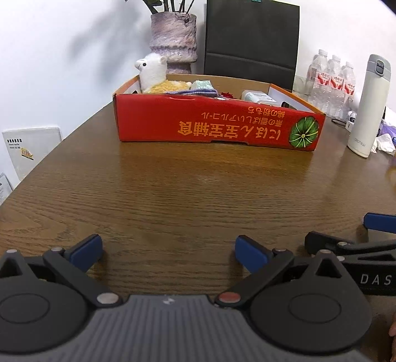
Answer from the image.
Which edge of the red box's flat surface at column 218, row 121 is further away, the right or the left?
right

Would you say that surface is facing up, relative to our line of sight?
no

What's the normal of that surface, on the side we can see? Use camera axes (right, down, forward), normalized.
x=0.09, y=0.64, z=-0.76

